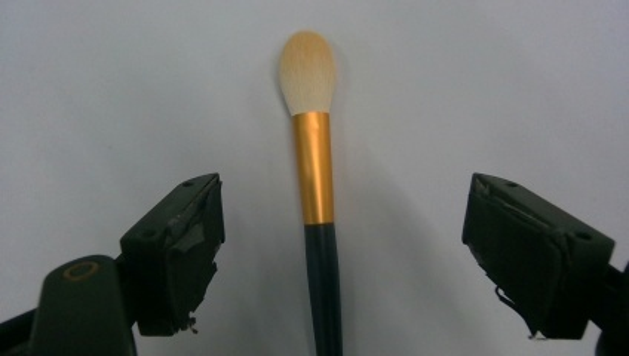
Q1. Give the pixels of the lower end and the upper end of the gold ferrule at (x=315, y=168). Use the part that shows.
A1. (x=320, y=223) and (x=309, y=112)

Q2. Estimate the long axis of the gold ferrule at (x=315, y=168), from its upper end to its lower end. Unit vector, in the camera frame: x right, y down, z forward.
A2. (0.09, 0.99, -0.09)

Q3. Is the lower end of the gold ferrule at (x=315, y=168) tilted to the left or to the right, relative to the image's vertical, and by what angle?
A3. 5° to the right

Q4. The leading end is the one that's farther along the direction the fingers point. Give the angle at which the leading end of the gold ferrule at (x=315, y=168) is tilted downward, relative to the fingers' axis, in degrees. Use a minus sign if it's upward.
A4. -67

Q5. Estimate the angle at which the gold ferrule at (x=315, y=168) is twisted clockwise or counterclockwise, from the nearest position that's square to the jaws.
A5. 6° counterclockwise

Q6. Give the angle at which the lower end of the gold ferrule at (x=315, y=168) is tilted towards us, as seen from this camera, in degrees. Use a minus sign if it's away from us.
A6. 7

